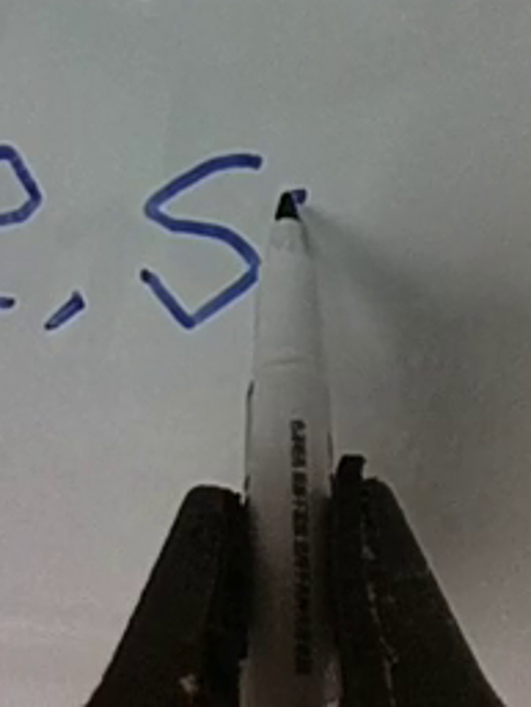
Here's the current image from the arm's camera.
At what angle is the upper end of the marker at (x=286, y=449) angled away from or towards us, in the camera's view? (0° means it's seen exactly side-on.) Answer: Away by 52 deg.
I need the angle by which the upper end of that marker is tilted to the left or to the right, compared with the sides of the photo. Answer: Left by 1 deg.
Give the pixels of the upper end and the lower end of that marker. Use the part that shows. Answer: (x=284, y=194) and (x=289, y=706)
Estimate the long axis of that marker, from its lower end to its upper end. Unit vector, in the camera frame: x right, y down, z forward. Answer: x=0.01, y=-0.60, z=0.80
